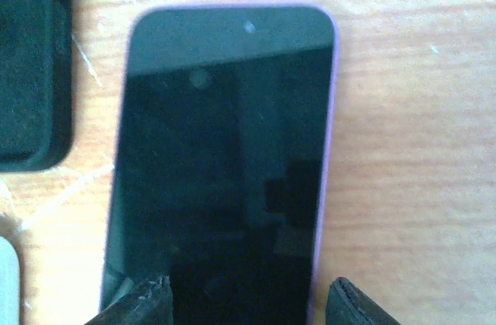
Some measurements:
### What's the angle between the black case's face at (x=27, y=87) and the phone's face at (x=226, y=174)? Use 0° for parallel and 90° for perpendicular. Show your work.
Normal (right, down, forward): [-0.19, -0.12, -0.97]
Other normal: [-0.18, -0.10, -0.98]
Result: 1 degree

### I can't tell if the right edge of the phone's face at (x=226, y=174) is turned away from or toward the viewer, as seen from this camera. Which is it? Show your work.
Normal (right, down, forward): [-0.18, -0.10, -0.98]
Result: toward

